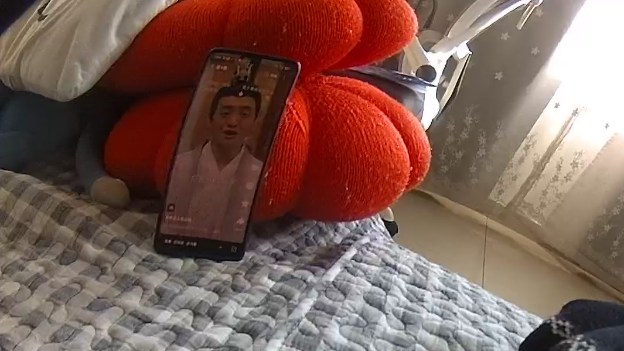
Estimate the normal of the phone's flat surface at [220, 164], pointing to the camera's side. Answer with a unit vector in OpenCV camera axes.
(0.10, -0.02, -0.99)

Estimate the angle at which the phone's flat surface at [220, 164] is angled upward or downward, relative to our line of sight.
Upward by 3°.

